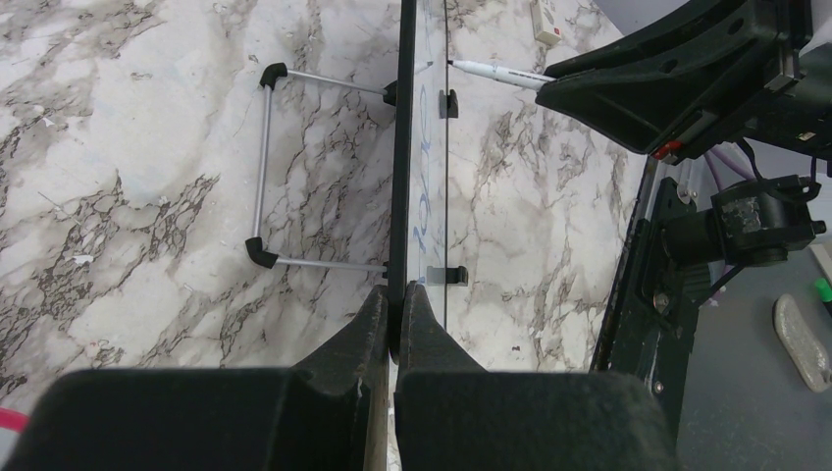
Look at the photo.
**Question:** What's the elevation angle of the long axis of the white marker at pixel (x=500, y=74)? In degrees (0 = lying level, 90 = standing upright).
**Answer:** 26°.

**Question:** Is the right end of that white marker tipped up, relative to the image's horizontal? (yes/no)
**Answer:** No.

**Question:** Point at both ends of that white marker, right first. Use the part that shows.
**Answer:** (x=552, y=86) and (x=448, y=62)

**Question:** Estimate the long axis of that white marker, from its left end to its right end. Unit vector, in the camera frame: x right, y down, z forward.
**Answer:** [0.97, 0.23, -0.04]

